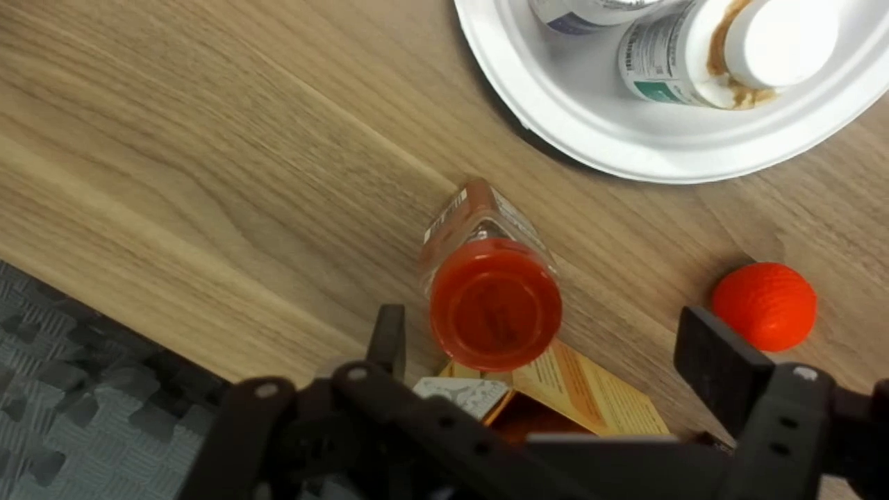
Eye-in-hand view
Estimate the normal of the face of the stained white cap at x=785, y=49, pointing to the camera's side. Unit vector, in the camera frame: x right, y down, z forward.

x=-0.05, y=0.32, z=-0.95

